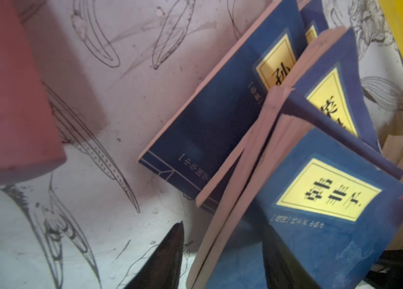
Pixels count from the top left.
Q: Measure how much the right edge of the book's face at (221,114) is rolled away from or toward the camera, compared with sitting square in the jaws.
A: away from the camera by 20 deg
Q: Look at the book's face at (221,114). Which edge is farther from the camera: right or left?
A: the right edge
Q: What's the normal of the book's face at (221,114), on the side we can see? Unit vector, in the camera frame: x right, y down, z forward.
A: (0.24, 0.26, -0.94)
